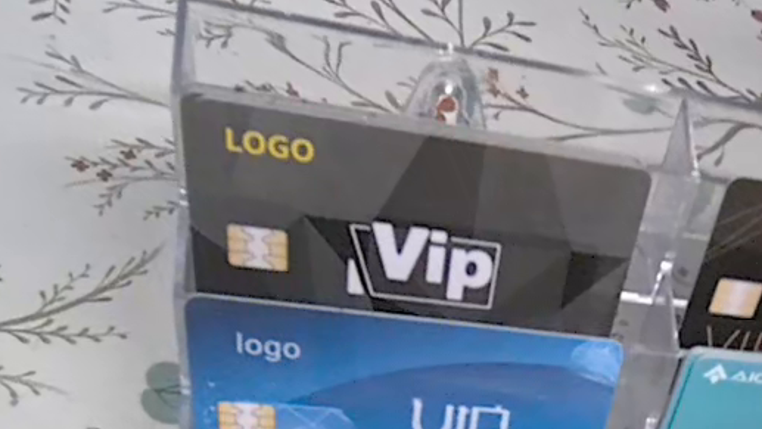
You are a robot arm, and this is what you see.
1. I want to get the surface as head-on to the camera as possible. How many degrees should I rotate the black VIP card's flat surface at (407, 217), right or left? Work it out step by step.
Normal (right, down, forward): x=-0.01, y=0.50, z=-0.86
Result: Turn it 1 deg left.
